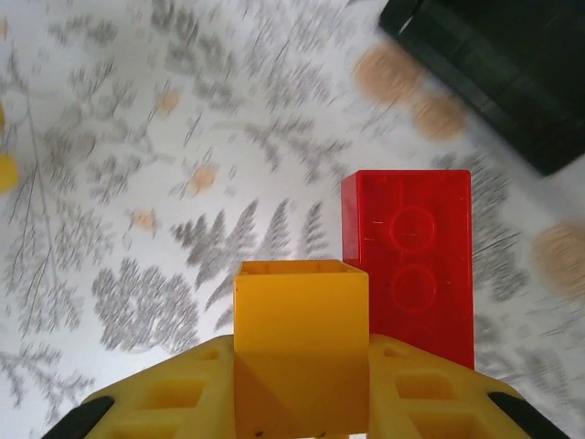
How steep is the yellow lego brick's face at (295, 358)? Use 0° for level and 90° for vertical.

12°

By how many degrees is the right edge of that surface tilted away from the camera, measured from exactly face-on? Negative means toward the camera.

3

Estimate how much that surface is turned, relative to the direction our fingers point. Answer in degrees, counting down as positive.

-27

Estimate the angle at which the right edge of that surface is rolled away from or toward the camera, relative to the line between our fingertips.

3° away

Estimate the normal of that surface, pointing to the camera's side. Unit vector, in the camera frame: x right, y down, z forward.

(0.04, -0.04, -1.00)

